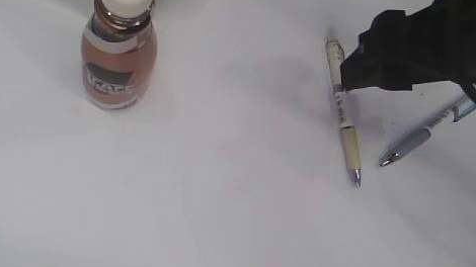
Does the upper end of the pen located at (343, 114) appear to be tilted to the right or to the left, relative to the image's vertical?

To the left.

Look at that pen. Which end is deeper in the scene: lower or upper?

The upper end.

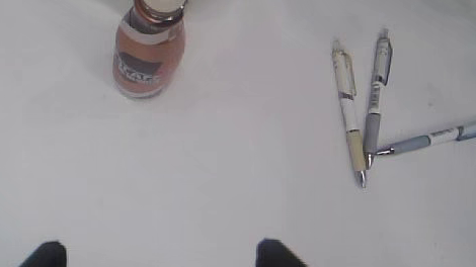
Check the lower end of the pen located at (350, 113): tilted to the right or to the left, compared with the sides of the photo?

To the right.

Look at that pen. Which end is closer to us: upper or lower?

The lower end.

